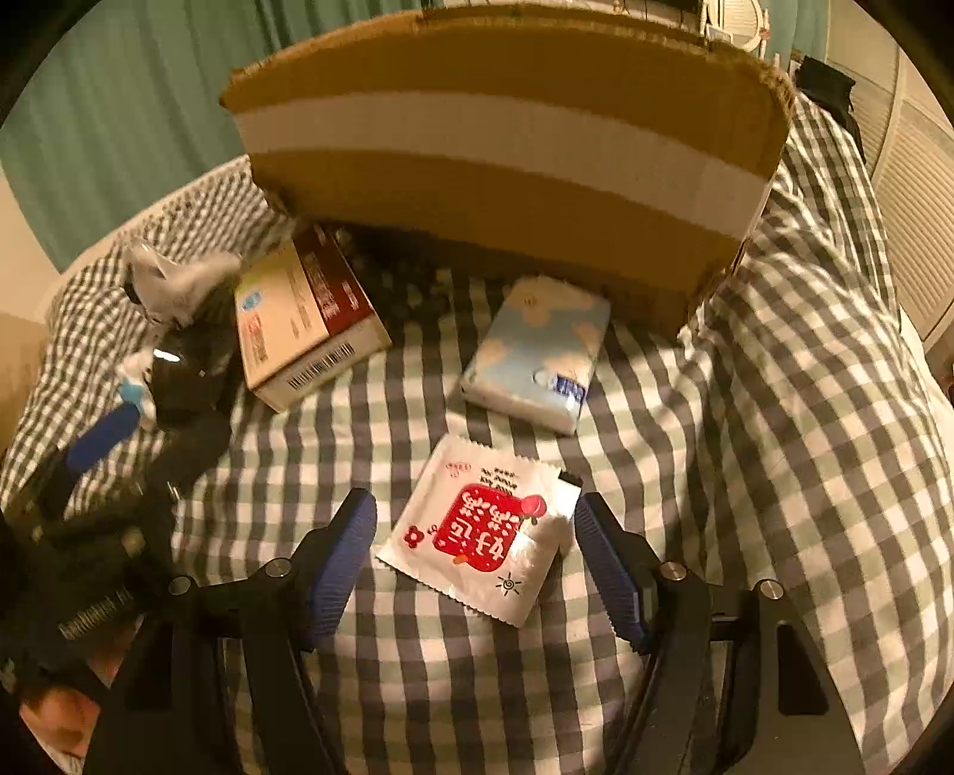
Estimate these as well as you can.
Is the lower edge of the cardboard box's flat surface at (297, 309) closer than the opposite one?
Yes.
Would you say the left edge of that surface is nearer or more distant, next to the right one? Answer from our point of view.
More distant.
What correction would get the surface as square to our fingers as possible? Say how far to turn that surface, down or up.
Turn it 40 deg down.
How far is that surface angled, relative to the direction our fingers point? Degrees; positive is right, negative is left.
-8
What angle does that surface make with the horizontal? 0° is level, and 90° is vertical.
4 deg.
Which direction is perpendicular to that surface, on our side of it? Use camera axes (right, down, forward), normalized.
(-0.11, -0.45, -0.88)
